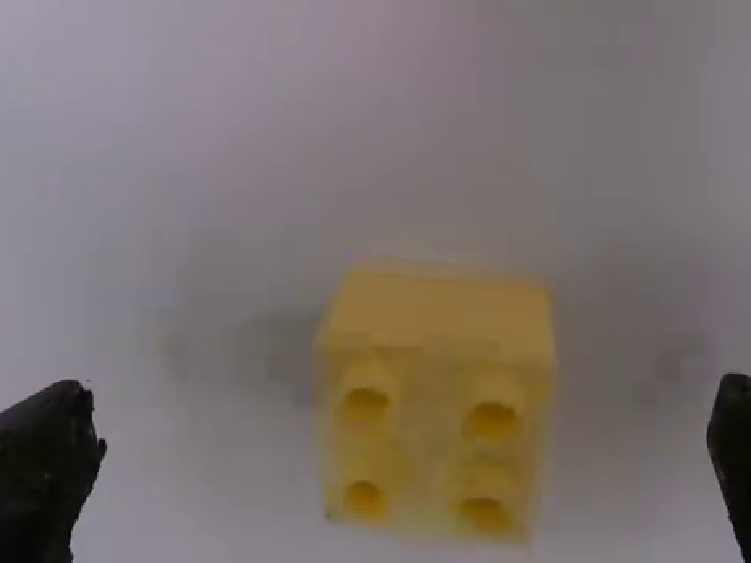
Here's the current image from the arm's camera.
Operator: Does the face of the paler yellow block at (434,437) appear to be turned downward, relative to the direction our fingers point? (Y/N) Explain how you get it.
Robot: Normal (right, down, forward): [-0.15, 0.45, -0.88]
Fingers: [0.04, -0.57, 0.82]
Result: N
